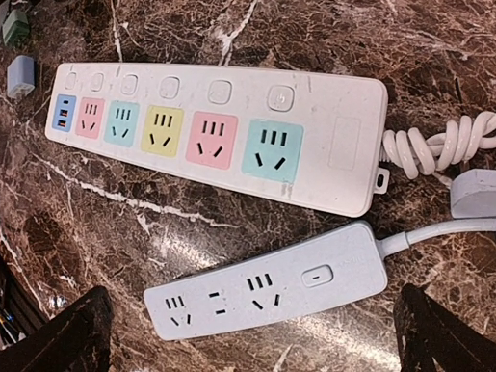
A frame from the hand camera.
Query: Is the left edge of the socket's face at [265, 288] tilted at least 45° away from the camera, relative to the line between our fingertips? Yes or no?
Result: No.
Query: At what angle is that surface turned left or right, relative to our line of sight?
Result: 21° left.
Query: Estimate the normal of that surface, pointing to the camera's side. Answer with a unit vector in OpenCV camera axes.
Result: [-0.40, 0.03, -0.92]
